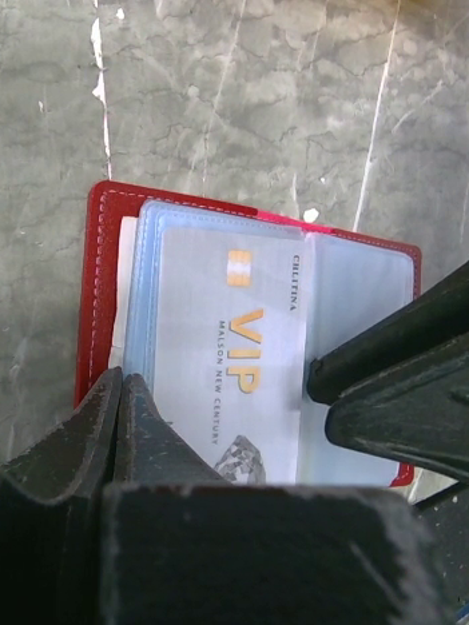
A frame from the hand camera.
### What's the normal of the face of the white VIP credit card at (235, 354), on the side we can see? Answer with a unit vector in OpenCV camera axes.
x=0.55, y=0.04, z=-0.84

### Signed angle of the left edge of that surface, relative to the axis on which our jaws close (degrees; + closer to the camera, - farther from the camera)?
24

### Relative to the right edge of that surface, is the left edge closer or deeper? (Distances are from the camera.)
Closer.

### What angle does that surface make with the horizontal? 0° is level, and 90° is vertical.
8 degrees.

